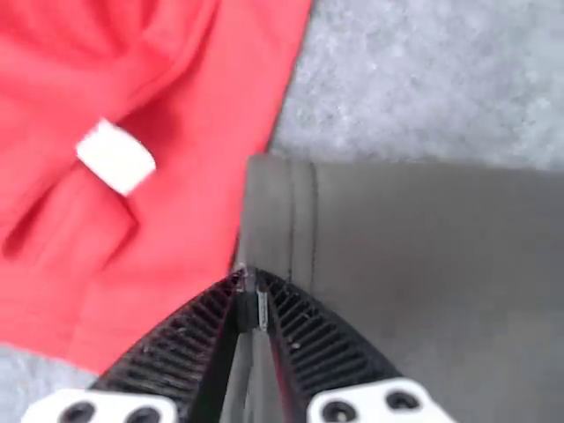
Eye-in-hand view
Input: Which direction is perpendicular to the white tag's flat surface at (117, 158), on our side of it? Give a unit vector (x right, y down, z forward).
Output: (0.01, 0.50, -0.87)
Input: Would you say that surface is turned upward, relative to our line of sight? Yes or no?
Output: no
